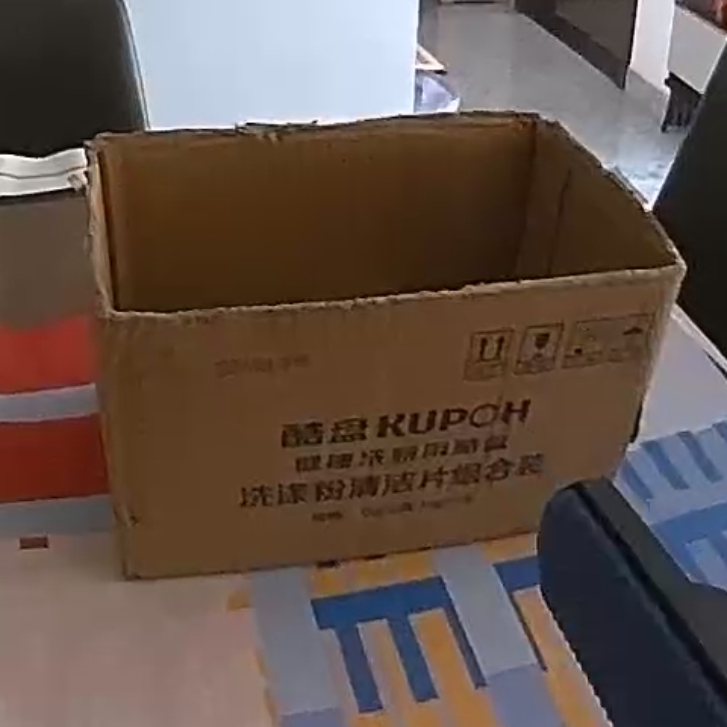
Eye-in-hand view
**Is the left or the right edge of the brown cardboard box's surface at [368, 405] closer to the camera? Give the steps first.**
Normal (right, down, forward): [0.22, 0.64, -0.73]
Result: left

